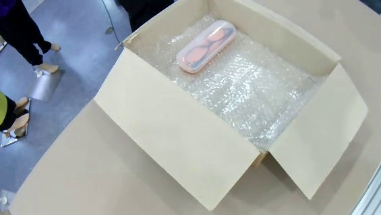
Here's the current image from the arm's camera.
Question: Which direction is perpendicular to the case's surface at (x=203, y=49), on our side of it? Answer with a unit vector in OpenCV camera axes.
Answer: [-0.13, -0.42, -0.90]

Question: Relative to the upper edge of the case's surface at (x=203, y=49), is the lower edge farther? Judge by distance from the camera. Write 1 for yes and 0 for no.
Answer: 0

